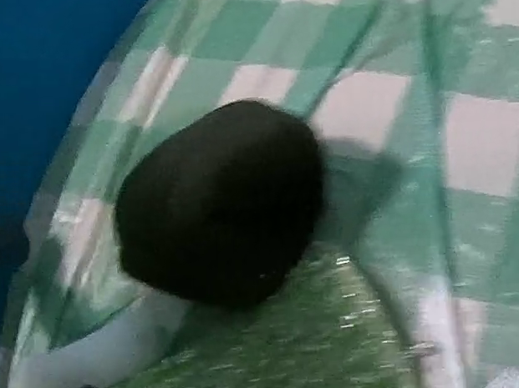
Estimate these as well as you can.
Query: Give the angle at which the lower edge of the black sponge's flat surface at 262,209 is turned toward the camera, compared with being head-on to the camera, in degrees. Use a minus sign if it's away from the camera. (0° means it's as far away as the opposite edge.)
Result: -10
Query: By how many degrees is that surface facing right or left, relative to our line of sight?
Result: Right by 20°
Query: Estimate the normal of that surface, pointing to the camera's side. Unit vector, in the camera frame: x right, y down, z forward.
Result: (0.33, 0.13, -0.93)
